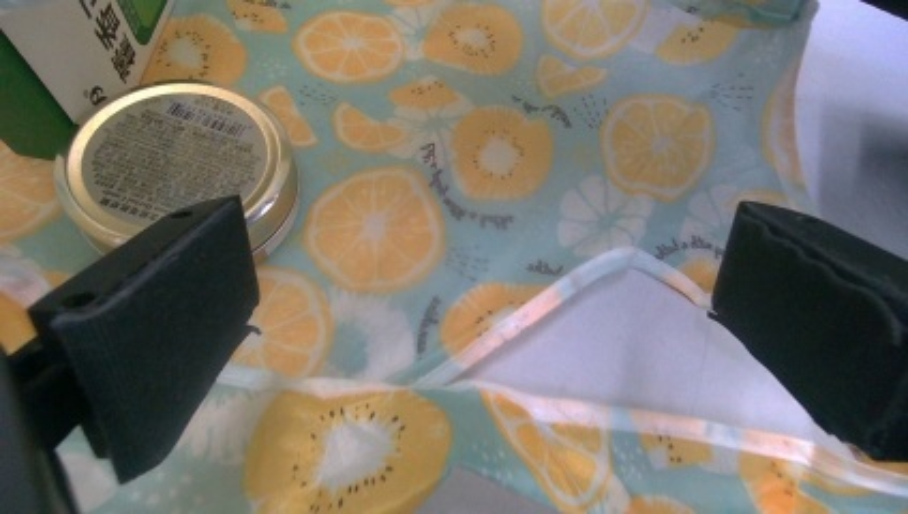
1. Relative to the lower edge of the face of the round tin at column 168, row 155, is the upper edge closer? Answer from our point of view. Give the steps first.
Normal (right, down, forward): [0.21, -0.41, -0.89]
Result: Nope
